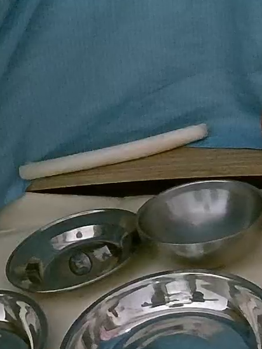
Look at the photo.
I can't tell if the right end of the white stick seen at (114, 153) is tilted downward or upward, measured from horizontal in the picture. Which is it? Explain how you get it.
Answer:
Ends: right (209, 134); left (20, 178)
Result: up
